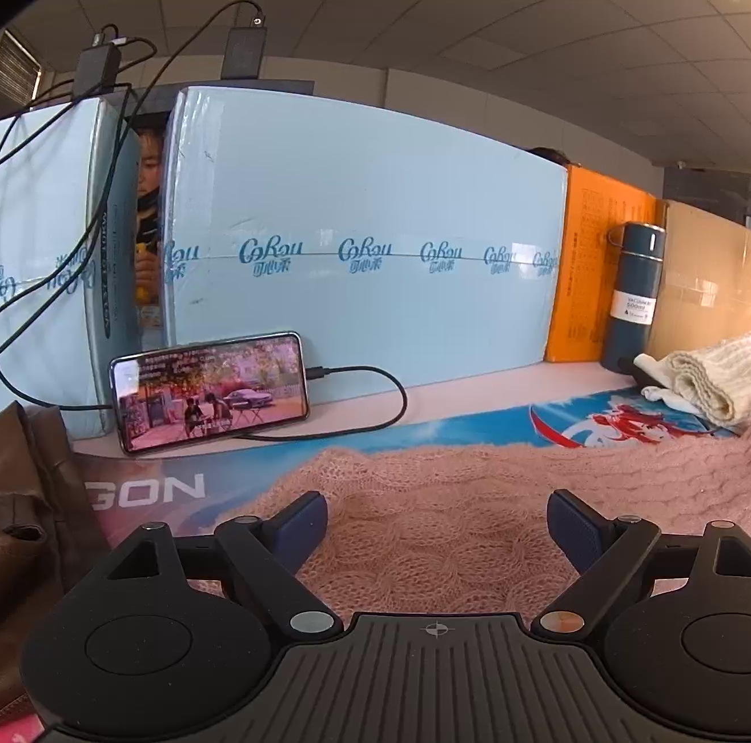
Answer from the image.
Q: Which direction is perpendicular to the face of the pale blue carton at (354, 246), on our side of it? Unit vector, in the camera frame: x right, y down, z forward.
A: (0.52, 0.27, -0.81)
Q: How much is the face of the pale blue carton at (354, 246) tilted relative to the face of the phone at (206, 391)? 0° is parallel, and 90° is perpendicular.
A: 16 deg
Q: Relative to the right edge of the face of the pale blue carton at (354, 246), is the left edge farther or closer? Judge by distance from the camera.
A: Closer
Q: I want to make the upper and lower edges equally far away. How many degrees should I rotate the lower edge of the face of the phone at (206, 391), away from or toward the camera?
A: Turn it toward the camera by 2 deg
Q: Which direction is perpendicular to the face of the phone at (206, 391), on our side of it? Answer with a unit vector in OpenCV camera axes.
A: (0.47, 0.00, -0.88)
